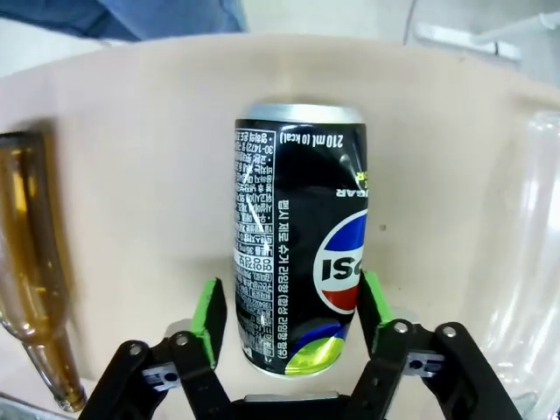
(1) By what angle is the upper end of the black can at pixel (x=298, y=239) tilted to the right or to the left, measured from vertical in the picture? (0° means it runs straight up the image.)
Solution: 4 degrees right
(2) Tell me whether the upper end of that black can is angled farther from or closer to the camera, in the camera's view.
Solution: Closer
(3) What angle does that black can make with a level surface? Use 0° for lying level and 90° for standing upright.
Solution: 3 degrees
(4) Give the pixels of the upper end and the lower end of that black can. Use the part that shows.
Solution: (x=305, y=103) and (x=288, y=375)
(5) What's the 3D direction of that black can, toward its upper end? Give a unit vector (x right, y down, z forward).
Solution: x=0.05, y=-0.97, z=-0.22
